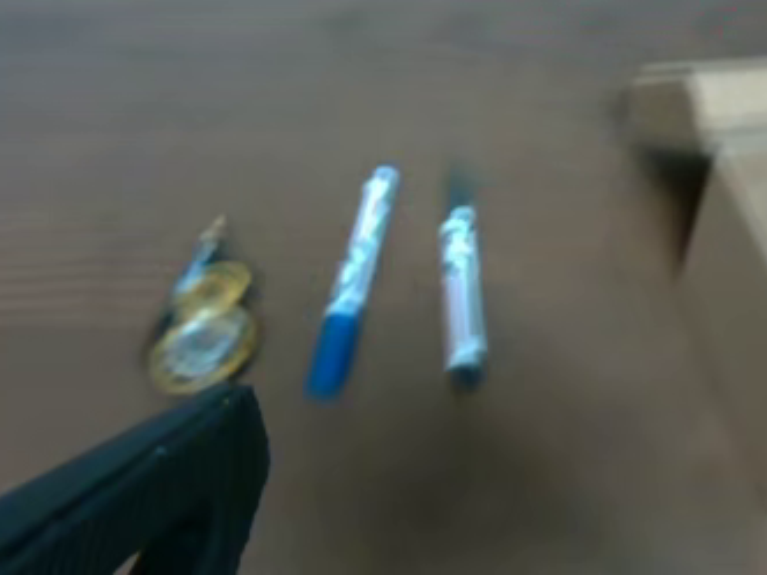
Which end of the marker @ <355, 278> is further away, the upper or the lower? the upper end
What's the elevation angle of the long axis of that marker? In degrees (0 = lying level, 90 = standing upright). 1°
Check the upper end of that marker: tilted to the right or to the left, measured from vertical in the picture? to the right
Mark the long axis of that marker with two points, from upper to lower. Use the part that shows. <386, 166> and <321, 398>
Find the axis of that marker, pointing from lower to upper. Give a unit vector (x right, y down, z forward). [0.18, -0.81, 0.56]
